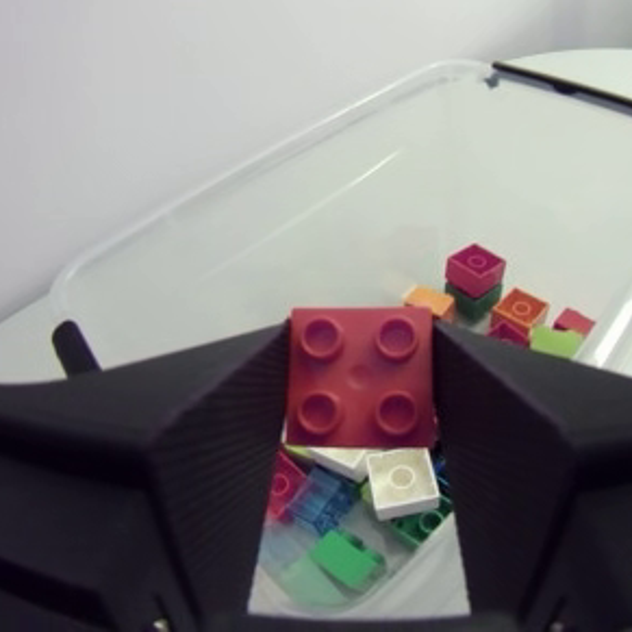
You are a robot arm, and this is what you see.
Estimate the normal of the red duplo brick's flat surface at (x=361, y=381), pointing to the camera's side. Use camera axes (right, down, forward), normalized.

x=-0.13, y=-0.17, z=-0.98

